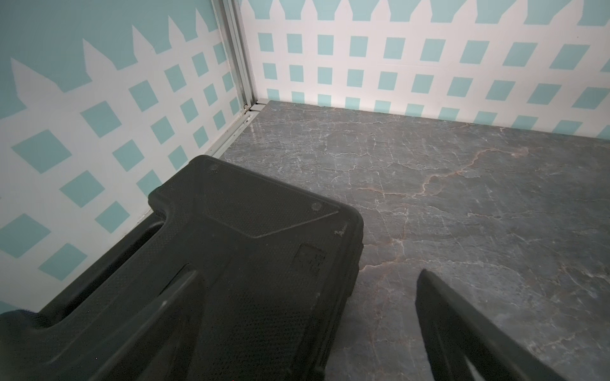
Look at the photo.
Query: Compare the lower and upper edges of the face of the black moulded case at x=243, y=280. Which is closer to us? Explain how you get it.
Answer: Normal (right, down, forward): x=-0.05, y=-0.70, z=-0.71
Result: The lower edge
